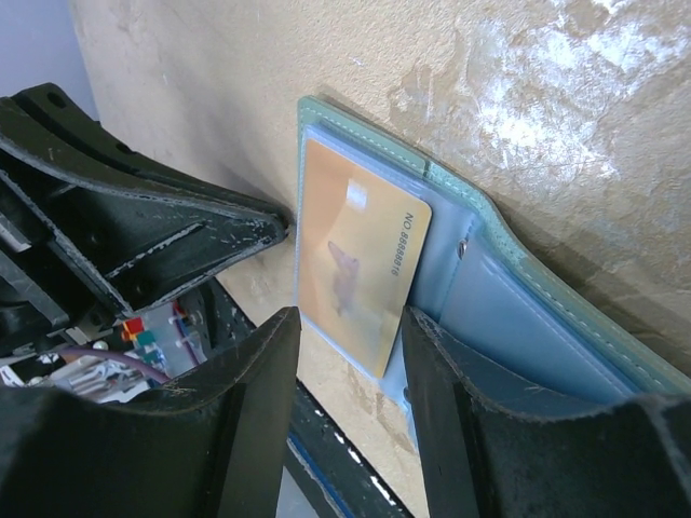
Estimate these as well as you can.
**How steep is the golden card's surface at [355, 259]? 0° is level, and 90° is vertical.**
7 degrees

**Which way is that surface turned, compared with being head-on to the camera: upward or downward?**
down

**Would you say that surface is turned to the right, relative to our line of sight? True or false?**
false

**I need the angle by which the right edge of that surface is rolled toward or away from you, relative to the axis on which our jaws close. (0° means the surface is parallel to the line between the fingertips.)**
44 degrees toward

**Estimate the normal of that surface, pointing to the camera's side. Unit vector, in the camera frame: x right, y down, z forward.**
[-0.71, 0.38, -0.59]

